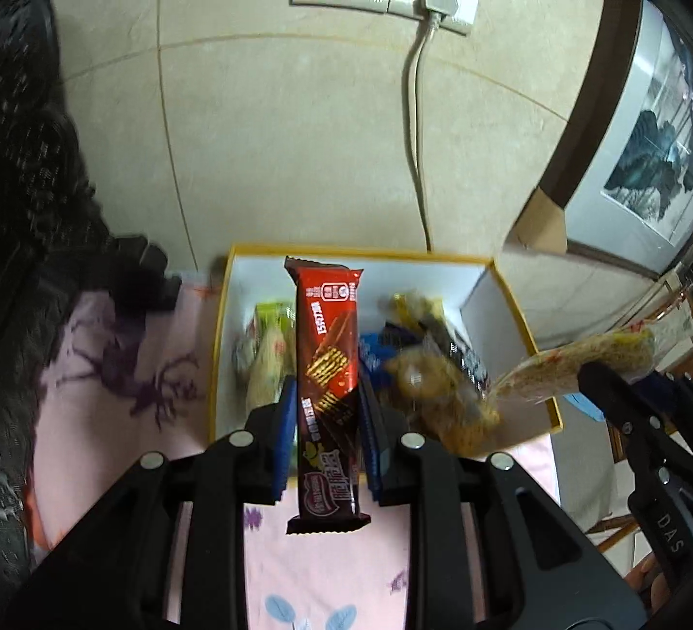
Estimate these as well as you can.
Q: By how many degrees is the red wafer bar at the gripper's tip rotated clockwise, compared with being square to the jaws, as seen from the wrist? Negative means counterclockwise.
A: 0
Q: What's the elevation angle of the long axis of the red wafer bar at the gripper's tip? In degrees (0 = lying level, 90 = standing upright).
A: 18°
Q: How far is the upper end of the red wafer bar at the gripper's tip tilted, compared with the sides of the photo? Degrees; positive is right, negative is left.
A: 0
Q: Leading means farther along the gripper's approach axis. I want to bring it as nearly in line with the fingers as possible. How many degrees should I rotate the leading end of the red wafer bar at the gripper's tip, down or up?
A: turn it 56° down
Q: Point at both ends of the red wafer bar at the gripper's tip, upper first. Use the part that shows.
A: [328, 257] and [328, 534]
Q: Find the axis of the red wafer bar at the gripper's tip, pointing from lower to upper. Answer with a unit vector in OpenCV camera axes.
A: (-0.02, -0.96, 0.29)
